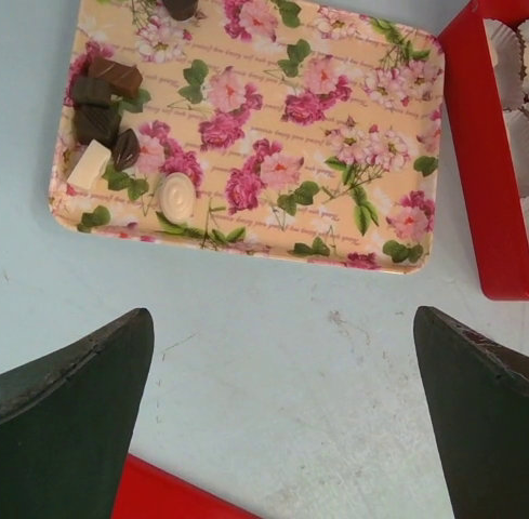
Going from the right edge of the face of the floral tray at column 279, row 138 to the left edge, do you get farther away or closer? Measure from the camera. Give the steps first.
Normal (right, down, forward): x=0.15, y=-0.08, z=-0.98
Result: Closer

